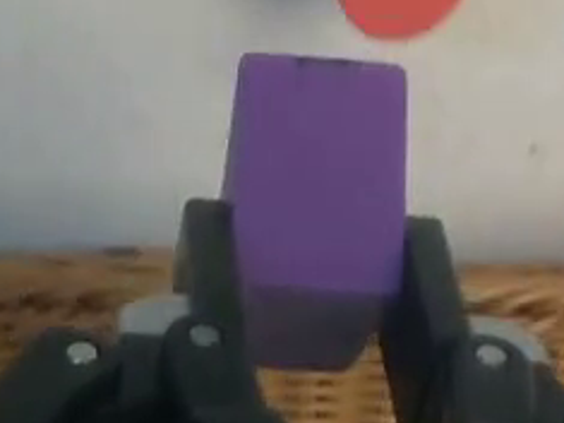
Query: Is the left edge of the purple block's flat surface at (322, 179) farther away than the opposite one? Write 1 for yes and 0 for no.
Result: 0
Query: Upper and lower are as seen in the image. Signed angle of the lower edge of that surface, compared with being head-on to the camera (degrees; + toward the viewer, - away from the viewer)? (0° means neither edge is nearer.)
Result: 34
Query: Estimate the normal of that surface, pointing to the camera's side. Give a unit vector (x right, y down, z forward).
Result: x=0.12, y=-0.53, z=-0.84
